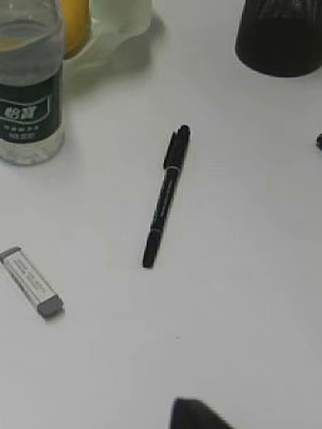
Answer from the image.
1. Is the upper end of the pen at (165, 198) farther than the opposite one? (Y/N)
Y
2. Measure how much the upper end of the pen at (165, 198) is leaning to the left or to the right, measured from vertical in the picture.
right by 14°
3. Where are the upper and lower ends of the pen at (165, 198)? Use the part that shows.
(183, 125) and (147, 268)
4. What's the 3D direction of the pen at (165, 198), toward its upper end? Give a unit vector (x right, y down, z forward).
[0.17, -0.73, 0.66]
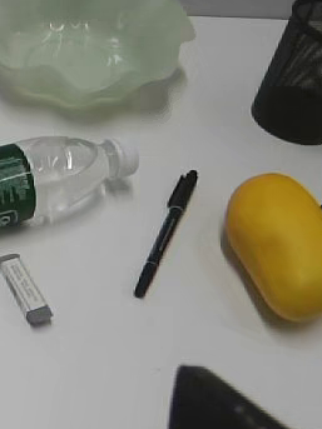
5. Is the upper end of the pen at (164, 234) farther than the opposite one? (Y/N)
Y
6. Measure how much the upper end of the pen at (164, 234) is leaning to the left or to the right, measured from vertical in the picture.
right by 23°
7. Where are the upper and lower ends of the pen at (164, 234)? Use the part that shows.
(192, 169) and (138, 297)
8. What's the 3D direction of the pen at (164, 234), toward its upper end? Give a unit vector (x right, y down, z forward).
[0.27, -0.64, 0.72]
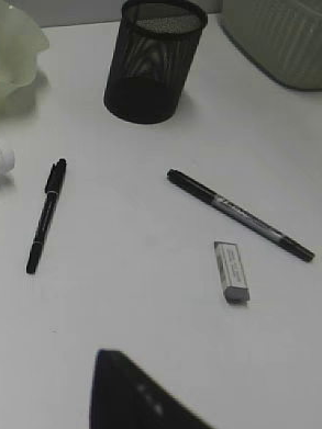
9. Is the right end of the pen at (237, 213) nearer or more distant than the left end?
nearer
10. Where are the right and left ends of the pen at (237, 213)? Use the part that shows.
(312, 258) and (168, 172)
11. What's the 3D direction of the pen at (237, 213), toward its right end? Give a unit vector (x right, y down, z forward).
[0.79, 0.55, -0.26]
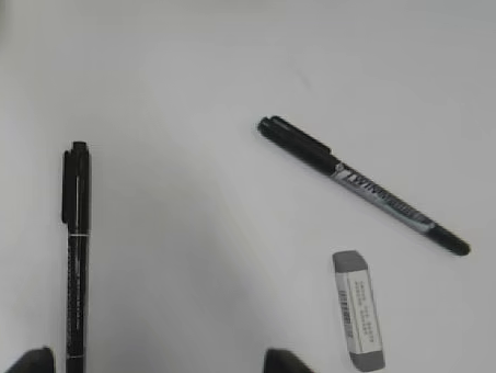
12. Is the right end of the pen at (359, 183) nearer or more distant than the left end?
more distant
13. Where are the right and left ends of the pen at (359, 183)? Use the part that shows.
(467, 254) and (262, 120)
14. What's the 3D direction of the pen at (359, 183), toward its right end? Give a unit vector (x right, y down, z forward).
[0.82, 0.54, 0.18]
